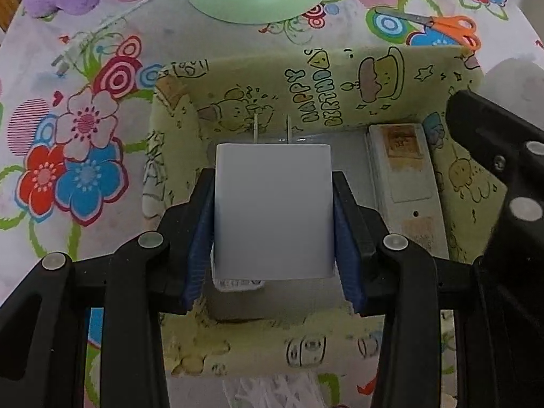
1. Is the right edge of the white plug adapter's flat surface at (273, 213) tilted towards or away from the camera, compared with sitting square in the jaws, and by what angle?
1° away from the camera
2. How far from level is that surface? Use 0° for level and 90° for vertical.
6°
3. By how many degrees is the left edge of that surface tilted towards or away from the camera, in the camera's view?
2° towards the camera
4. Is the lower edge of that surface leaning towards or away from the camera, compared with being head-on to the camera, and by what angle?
6° towards the camera
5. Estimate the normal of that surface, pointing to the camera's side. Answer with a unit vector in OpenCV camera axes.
[0.04, -0.14, -0.99]
